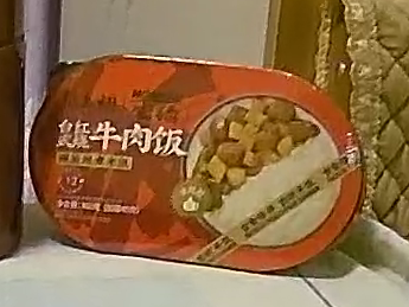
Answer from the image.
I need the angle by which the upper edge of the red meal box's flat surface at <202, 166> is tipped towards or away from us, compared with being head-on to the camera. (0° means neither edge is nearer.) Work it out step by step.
Normal (right, down, forward): (-0.11, -0.05, -0.99)
Result: Away by 2 degrees.

